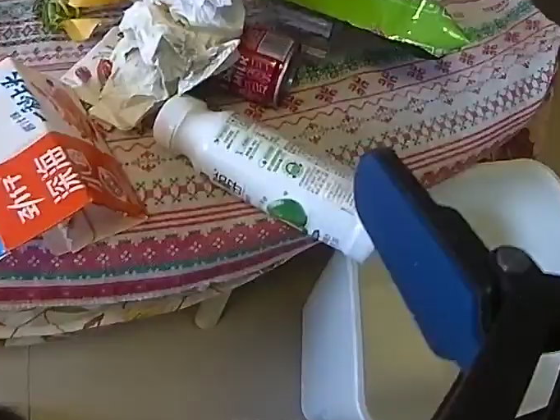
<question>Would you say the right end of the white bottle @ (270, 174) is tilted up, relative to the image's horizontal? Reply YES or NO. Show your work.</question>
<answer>Ends: right (380, 239); left (161, 105)
Result: NO</answer>
